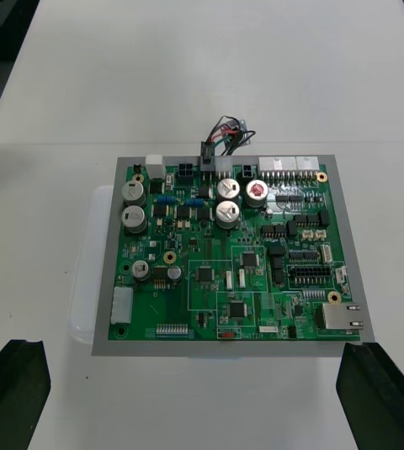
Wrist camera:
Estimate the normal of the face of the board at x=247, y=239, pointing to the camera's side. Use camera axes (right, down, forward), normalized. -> x=-0.03, y=-0.37, z=-0.93
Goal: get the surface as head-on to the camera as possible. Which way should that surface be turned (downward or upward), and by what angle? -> Turn it downward by 19°.
